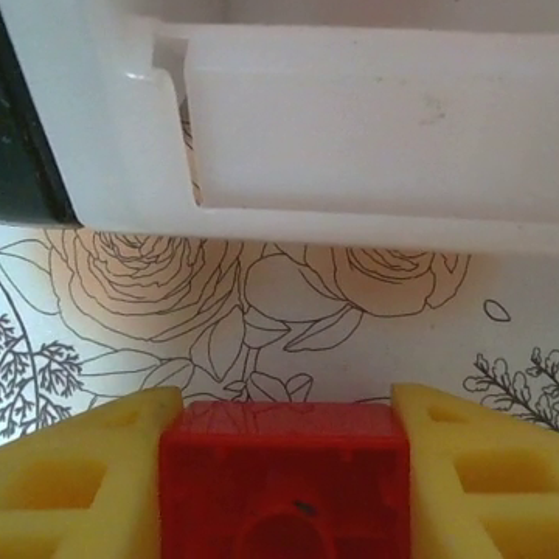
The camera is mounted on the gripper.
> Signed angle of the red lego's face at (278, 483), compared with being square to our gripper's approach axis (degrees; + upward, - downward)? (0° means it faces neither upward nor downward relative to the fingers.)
29
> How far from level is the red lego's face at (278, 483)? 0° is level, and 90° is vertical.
5 degrees
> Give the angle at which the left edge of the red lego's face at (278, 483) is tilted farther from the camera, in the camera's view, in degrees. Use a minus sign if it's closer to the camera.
0
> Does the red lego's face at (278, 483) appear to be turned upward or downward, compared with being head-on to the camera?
down
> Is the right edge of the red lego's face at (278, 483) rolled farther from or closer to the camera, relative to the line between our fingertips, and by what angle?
closer by 1 degree
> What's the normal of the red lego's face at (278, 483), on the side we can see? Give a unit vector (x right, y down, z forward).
x=0.00, y=0.08, z=-1.00
